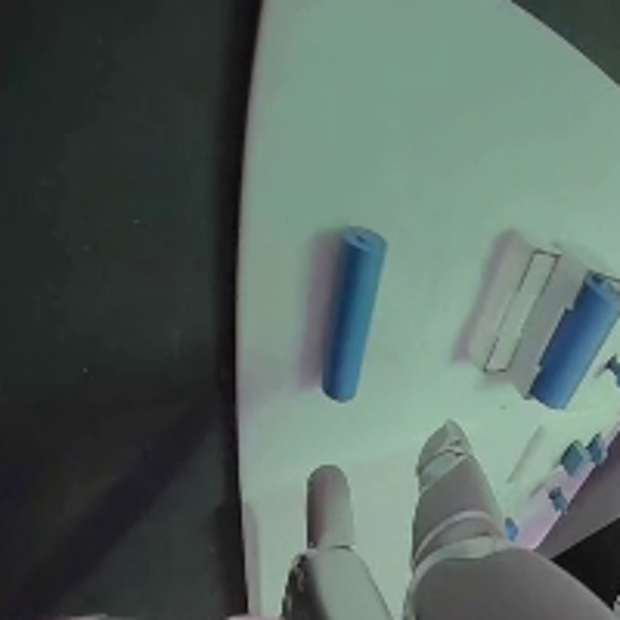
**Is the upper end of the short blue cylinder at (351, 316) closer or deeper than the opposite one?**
closer

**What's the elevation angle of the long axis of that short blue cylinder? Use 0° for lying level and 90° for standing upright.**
0°

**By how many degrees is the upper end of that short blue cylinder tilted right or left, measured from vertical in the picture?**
right by 10°

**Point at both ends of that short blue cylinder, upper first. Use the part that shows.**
(367, 230) and (338, 401)

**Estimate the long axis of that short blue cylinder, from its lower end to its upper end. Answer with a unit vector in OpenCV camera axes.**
x=0.11, y=-0.88, z=-0.47

